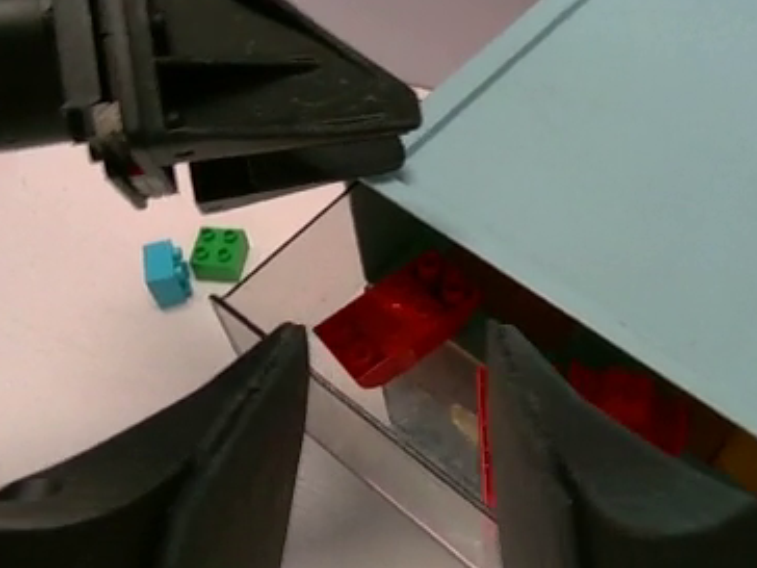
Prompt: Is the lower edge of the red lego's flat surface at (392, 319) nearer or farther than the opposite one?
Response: Nearer

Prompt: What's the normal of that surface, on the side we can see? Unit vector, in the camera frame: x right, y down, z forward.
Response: [0.00, -0.46, -0.89]

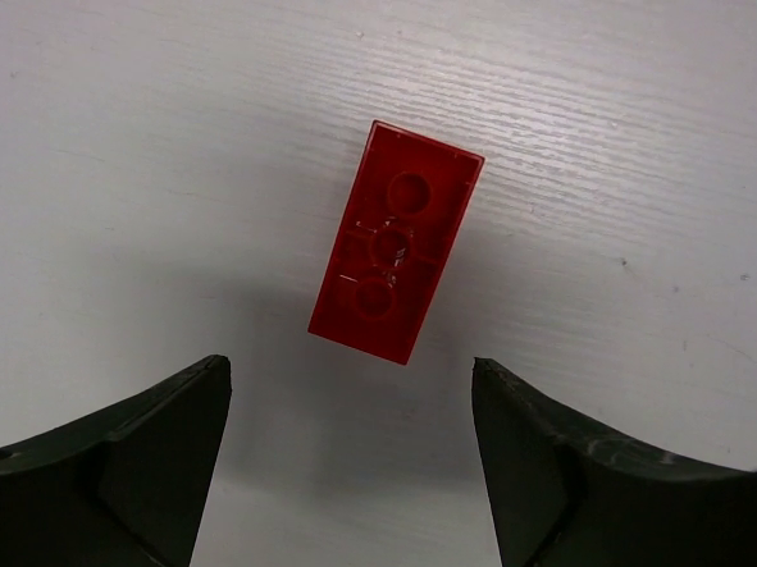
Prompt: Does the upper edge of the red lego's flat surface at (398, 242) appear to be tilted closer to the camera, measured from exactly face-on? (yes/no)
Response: Yes

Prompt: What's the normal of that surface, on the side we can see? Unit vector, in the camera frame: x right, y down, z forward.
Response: [-0.03, 0.26, -0.96]

